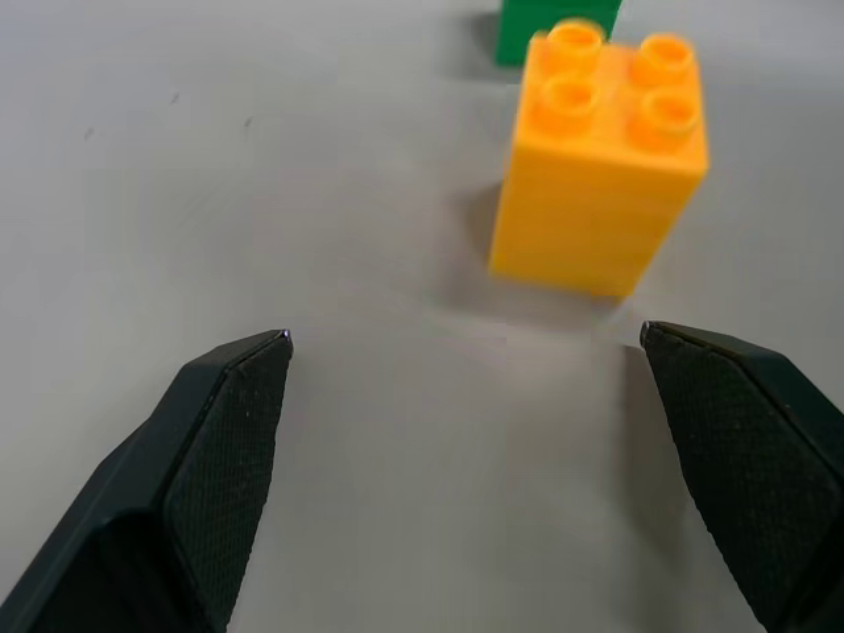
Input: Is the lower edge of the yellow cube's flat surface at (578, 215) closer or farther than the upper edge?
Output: farther
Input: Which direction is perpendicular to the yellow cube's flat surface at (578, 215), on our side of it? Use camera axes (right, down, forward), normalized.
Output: (-0.20, 0.82, -0.54)
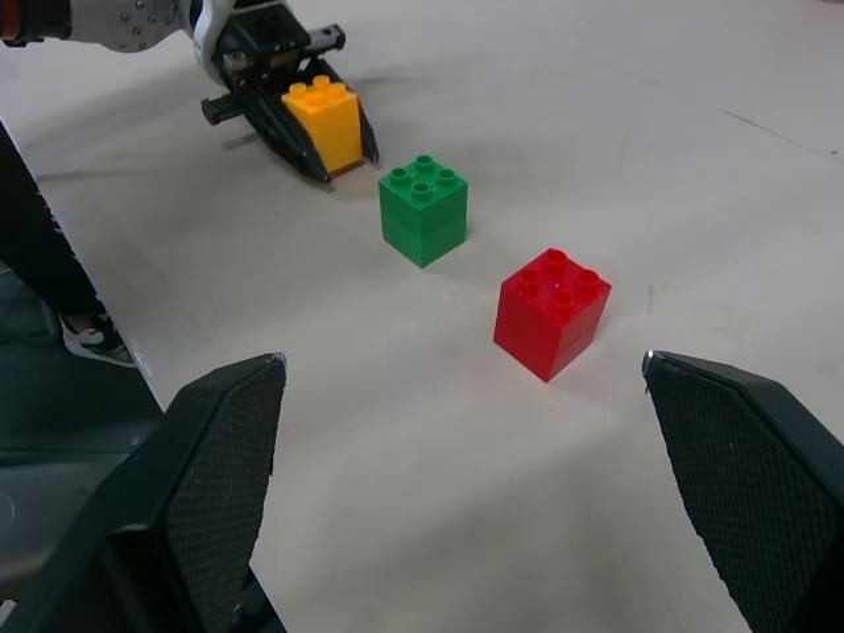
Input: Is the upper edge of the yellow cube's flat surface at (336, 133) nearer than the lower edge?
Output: yes
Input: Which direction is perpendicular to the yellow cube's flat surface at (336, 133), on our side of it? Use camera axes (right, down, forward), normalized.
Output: (0.57, 0.62, -0.54)
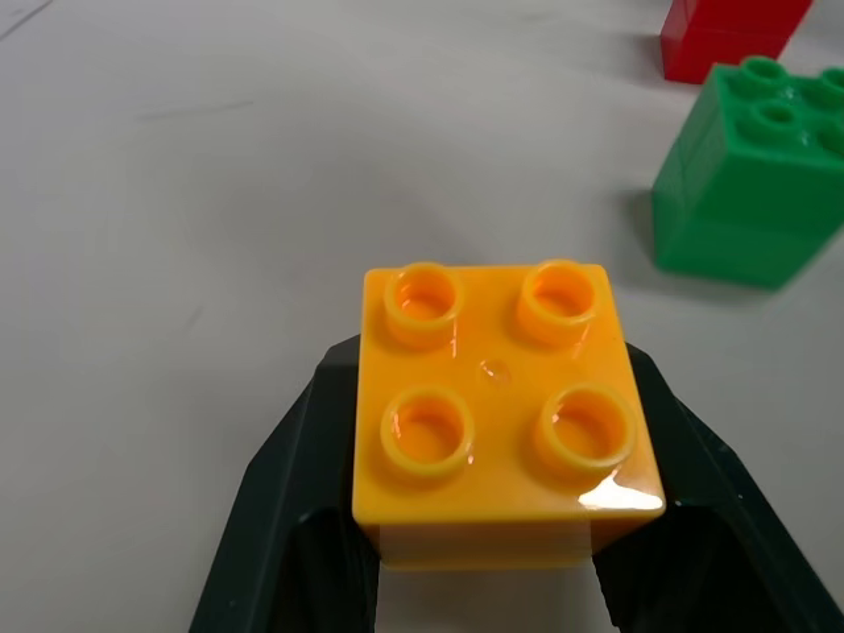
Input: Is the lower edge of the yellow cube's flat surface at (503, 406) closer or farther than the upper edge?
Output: closer
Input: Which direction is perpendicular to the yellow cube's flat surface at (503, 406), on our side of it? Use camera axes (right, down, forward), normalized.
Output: (0.03, -0.49, -0.87)
